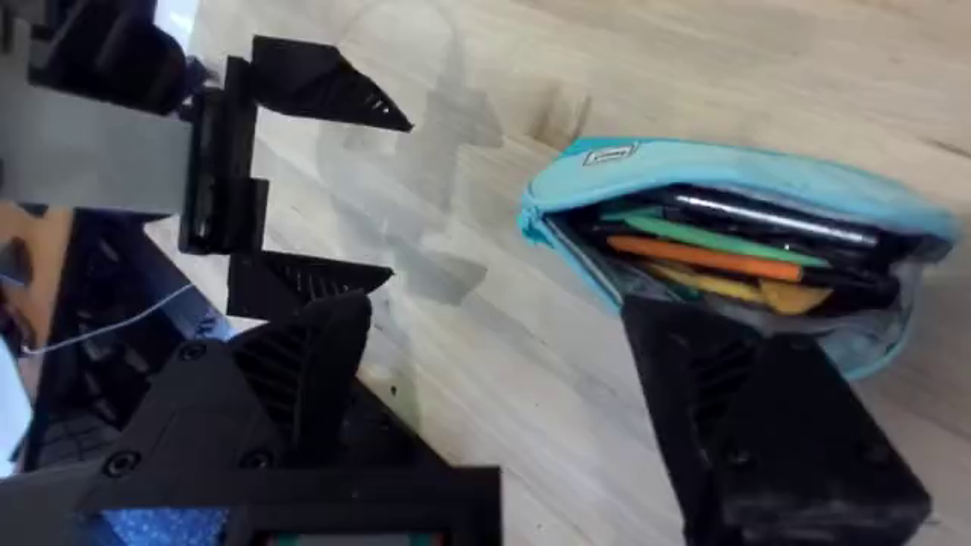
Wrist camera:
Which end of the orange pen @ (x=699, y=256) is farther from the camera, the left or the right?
The left end.
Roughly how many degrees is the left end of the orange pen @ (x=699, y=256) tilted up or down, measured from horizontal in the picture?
10 deg up.
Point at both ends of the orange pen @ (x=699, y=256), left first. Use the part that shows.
(x=607, y=240) and (x=802, y=275)
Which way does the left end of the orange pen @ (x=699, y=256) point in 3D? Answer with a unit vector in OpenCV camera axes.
x=-0.79, y=-0.20, z=0.59
